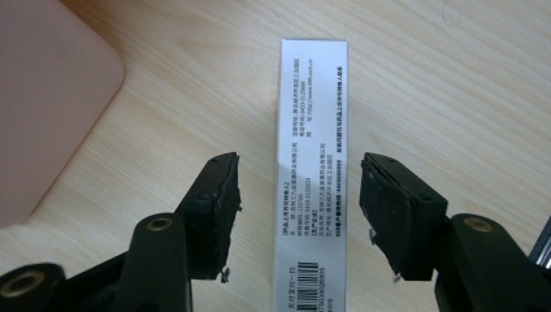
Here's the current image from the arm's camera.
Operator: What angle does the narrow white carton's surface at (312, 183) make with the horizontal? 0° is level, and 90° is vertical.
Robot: 1°
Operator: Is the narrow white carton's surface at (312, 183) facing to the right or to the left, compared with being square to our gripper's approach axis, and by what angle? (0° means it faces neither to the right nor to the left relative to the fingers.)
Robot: 0°
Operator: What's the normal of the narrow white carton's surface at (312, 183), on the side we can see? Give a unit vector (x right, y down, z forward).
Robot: [0.01, -0.06, -1.00]
